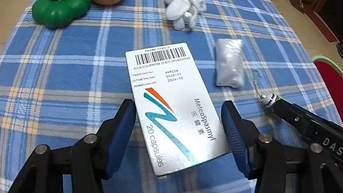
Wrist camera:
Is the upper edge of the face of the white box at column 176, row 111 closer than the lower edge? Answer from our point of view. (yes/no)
No

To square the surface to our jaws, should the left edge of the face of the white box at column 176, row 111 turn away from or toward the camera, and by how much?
Turn it away from the camera by 7°

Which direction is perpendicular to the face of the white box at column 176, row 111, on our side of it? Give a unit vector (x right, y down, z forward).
(0.09, -0.40, -0.91)

